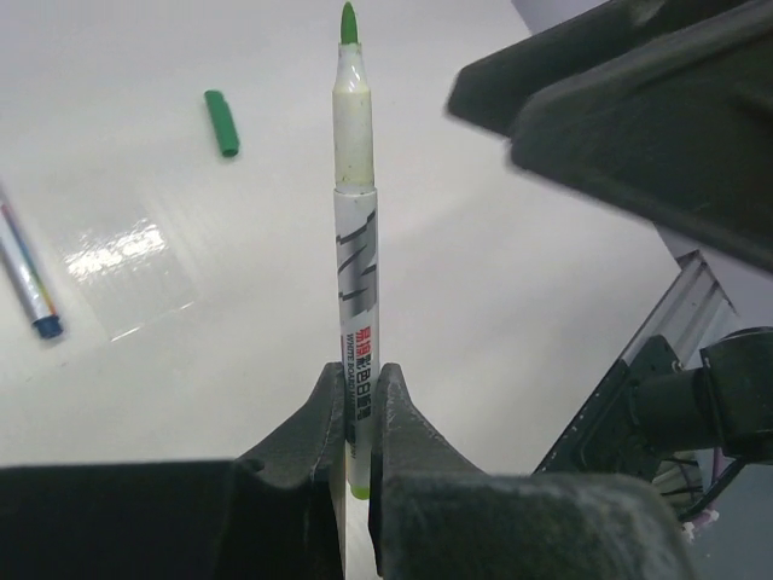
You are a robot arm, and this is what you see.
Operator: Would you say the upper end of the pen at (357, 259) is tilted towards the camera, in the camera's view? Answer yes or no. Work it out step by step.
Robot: Ends: upper (349, 3); lower (364, 498)
Axis, lower to upper (right, down, forward): [0.00, -0.91, -0.42]
Result: yes
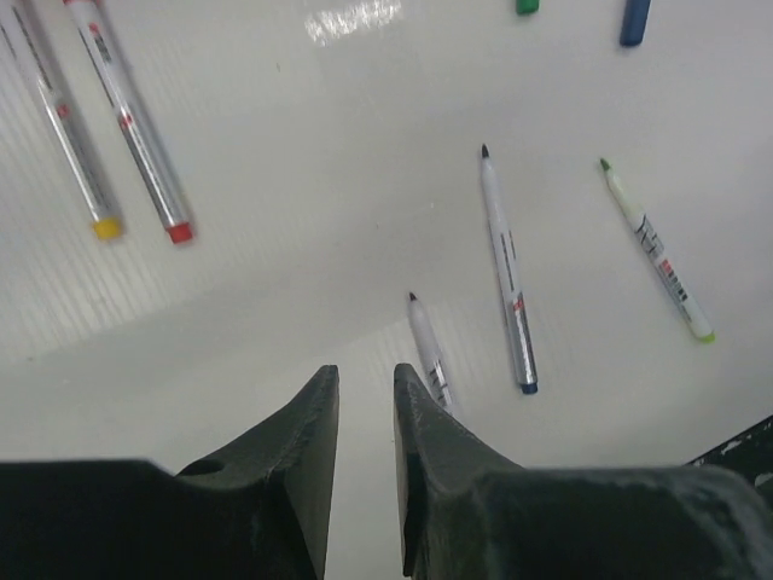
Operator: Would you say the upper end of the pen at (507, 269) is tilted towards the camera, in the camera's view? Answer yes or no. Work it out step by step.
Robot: Ends: upper (482, 145); lower (530, 393)
Axis, lower to upper (right, down, forward): [-0.23, -0.96, -0.14]
Result: yes
